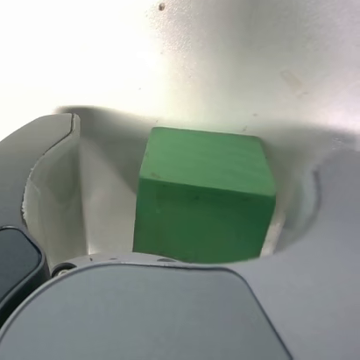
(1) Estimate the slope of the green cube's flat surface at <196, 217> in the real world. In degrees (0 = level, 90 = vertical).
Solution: 5°
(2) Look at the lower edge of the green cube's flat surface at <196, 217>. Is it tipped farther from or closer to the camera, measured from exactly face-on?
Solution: farther
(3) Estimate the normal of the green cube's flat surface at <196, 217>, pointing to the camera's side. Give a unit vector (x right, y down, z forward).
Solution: x=0.00, y=0.47, z=-0.88
